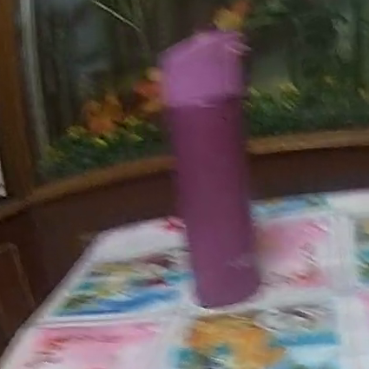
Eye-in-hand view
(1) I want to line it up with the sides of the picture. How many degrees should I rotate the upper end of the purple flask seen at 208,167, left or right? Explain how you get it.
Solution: Ends: upper 197,32; lower 228,304
Result: turn it 7 deg right
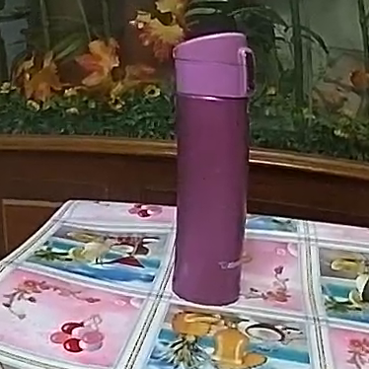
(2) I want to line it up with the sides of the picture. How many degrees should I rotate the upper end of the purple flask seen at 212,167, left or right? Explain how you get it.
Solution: Ends: upper 208,29; lower 202,305
Result: turn it 1 deg left
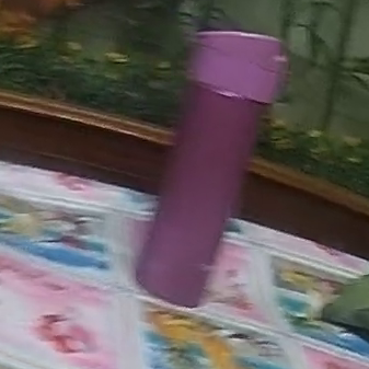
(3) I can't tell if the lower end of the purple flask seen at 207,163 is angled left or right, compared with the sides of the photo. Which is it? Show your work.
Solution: Ends: lower 164,300; upper 243,26
Result: left
